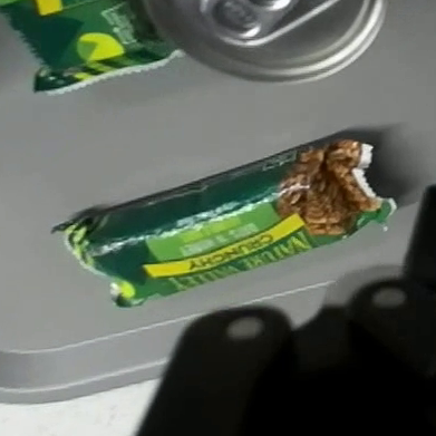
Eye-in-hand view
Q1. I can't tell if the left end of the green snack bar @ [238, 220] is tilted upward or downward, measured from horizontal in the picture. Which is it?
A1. Downward

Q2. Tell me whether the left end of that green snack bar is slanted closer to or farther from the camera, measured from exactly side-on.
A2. Farther from the camera

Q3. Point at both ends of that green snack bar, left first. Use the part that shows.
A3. [70, 276] and [385, 170]

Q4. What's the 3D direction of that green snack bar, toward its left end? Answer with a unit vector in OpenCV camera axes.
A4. x=-0.87, y=0.30, z=0.38

